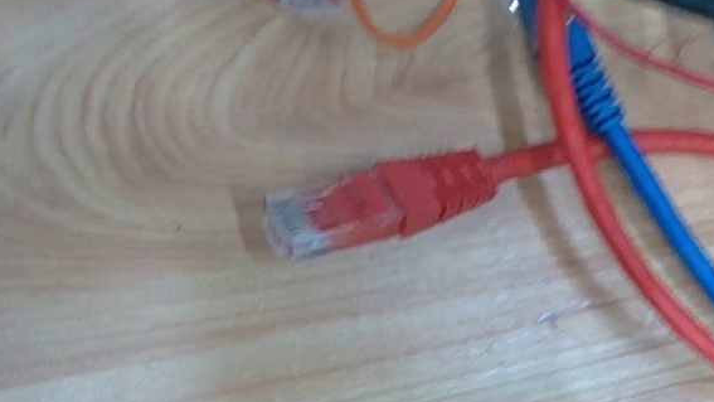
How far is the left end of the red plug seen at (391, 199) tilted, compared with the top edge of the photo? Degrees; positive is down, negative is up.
16

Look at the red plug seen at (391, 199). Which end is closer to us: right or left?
the left end

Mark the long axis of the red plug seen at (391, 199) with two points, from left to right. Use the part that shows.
(266, 236) and (506, 165)

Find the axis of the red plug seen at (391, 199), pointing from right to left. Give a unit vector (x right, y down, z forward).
[-0.91, 0.32, -0.26]

